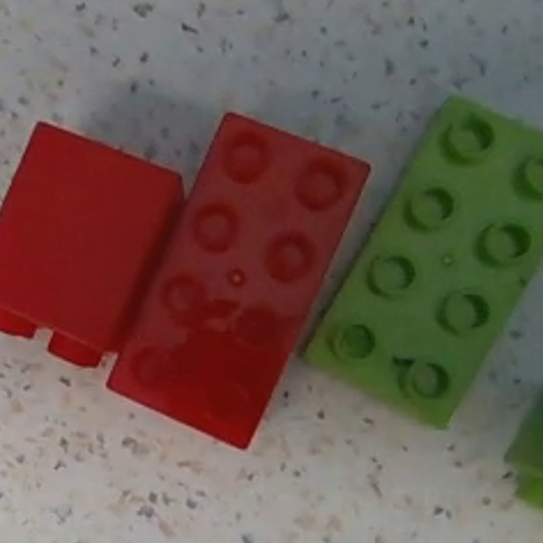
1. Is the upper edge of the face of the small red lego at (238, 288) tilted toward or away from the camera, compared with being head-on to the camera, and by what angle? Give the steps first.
Normal (right, down, forward): x=0.06, y=-0.09, z=-0.99
Result: 4 deg away from the camera
